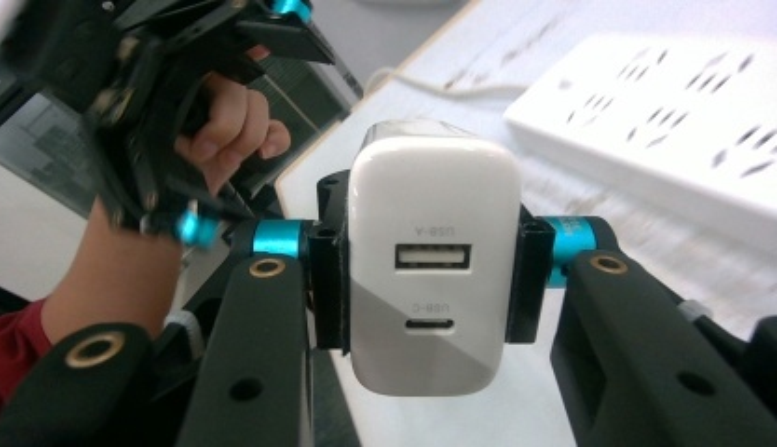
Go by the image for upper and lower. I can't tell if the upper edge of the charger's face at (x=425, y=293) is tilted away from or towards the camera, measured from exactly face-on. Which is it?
Towards

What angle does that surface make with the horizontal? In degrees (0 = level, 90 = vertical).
71°

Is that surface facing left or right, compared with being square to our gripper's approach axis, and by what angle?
Left by 1°

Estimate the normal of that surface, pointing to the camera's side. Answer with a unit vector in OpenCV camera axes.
(0.01, 0.30, -0.95)

